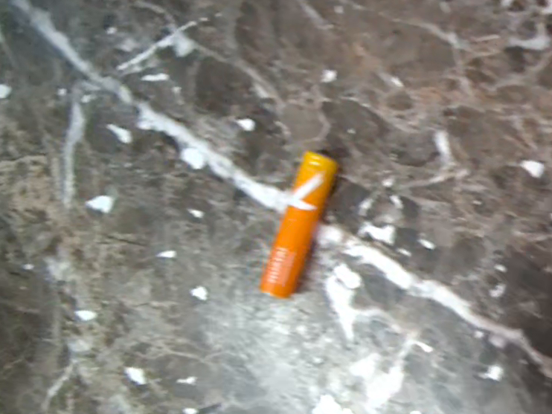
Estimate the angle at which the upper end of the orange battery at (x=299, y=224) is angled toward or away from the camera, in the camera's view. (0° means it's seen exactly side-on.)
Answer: 8 degrees toward
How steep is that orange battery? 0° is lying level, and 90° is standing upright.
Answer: 1 degree
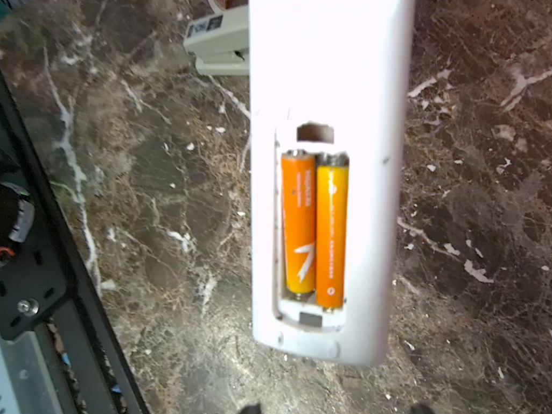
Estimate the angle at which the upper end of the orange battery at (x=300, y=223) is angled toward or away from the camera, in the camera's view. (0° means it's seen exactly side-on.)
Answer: 18 degrees toward
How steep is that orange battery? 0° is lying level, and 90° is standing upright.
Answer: 33 degrees
